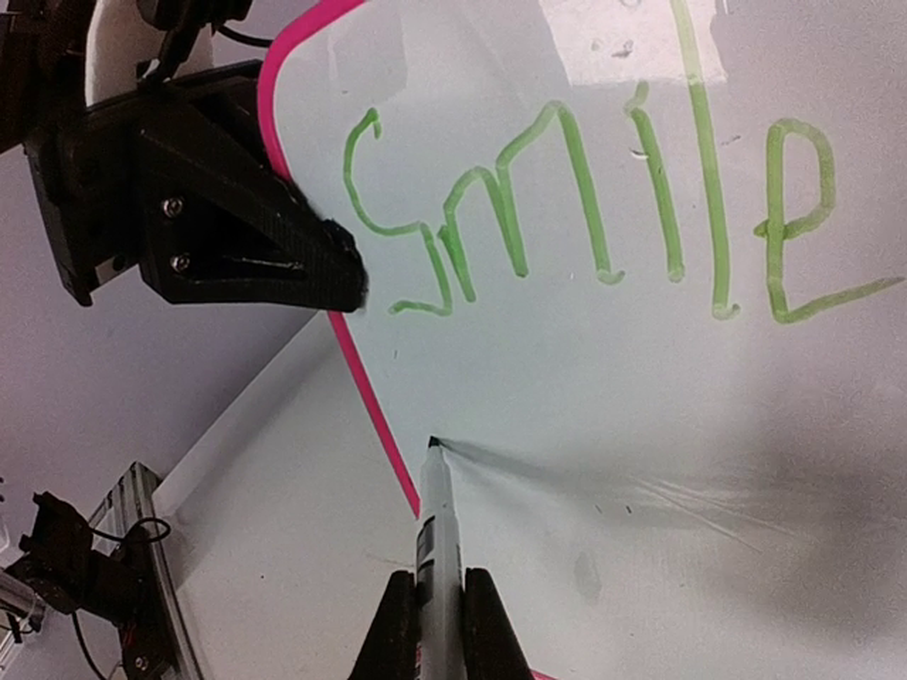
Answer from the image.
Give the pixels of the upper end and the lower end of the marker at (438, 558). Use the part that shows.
(434, 437) and (443, 679)

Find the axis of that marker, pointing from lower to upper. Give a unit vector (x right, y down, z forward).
(-0.05, -0.27, 0.96)

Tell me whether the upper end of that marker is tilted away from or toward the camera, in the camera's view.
away

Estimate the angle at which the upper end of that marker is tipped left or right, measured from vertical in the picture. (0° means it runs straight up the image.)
2° left

